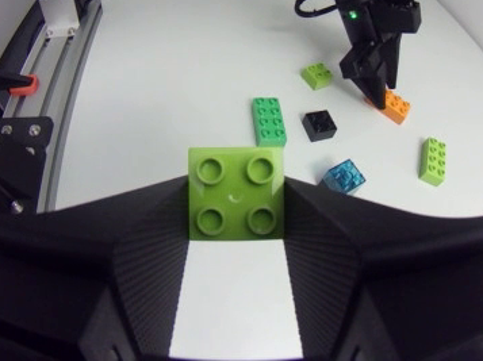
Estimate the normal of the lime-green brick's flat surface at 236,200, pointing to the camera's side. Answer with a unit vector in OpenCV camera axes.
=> x=0.01, y=0.07, z=-1.00
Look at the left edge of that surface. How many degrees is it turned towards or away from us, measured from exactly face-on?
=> 0 deg.
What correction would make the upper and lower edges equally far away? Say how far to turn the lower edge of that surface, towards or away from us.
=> Turn it 8 deg towards us.
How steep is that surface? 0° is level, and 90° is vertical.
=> 31 deg.
